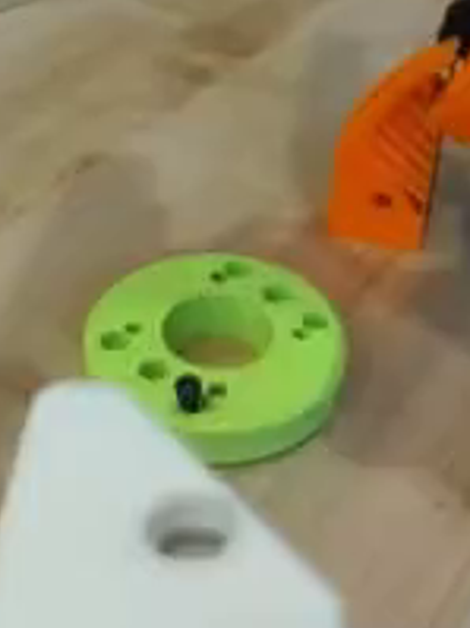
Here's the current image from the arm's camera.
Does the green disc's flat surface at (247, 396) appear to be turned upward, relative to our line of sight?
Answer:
Yes
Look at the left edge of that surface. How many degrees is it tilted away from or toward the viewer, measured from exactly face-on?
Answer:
5° toward
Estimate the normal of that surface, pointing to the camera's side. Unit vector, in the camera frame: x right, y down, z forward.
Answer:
[0.05, -0.73, -0.68]
